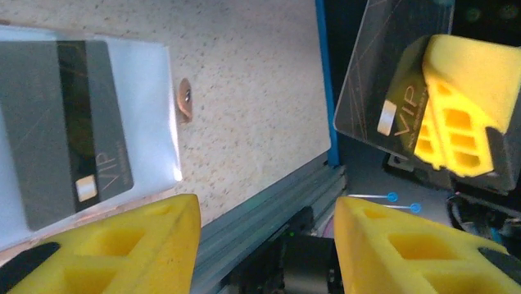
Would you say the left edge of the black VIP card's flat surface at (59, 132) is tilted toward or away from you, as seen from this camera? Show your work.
Normal (right, down, forward): (0.83, 0.01, -0.56)
Result: Toward me
